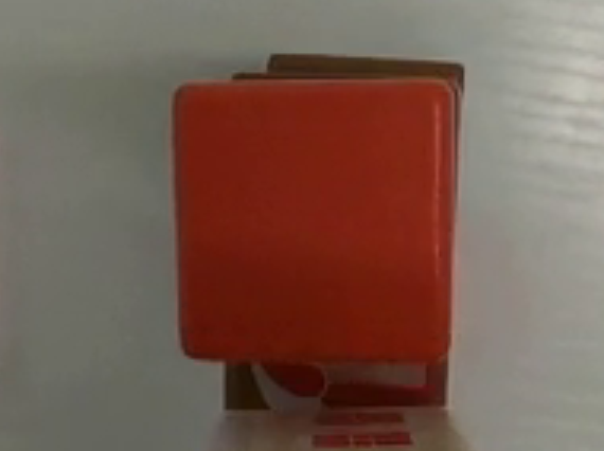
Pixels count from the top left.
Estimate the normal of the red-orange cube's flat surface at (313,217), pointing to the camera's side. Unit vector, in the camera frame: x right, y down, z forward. x=-0.15, y=0.07, z=-0.99
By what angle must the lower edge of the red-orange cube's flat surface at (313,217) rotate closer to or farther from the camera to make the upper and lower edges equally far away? Turn it closer to the camera by 4 degrees
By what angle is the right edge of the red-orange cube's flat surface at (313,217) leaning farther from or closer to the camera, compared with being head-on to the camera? Closer by 8 degrees
